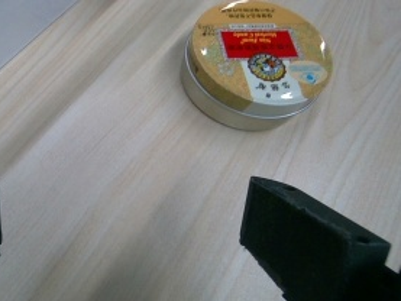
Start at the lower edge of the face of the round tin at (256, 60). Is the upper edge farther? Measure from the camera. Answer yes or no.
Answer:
Yes.
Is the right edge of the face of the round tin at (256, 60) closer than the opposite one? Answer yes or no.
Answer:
No.
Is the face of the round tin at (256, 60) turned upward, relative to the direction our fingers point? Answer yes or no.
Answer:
Yes.
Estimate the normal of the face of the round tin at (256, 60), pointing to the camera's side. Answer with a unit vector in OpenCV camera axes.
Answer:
(0.32, -0.46, -0.83)
